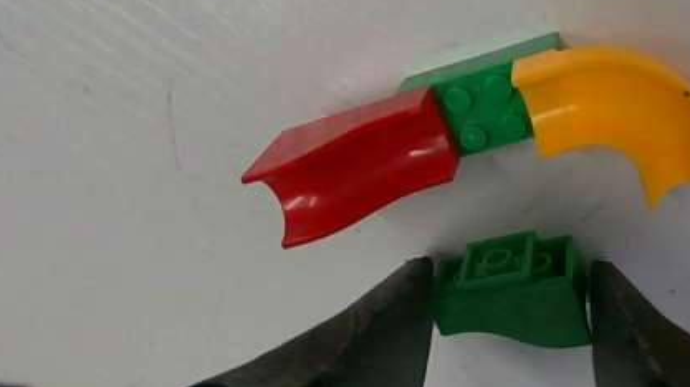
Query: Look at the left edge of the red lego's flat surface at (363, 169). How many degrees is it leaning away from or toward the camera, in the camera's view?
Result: away by 5 deg
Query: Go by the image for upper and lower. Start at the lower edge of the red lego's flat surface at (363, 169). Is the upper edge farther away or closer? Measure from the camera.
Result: closer
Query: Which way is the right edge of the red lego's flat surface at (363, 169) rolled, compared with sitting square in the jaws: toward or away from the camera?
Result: away
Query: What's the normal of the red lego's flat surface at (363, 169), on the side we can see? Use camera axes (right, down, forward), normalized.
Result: x=-0.11, y=0.19, z=-0.98
